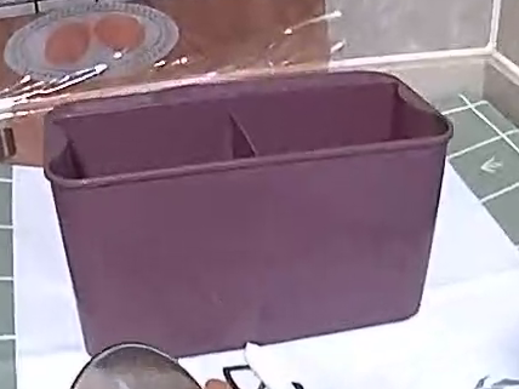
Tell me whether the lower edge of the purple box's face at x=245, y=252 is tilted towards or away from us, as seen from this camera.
away
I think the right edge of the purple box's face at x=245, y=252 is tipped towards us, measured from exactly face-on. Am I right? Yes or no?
no
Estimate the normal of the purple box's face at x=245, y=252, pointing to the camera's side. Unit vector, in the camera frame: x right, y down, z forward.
[0.25, 0.50, -0.83]
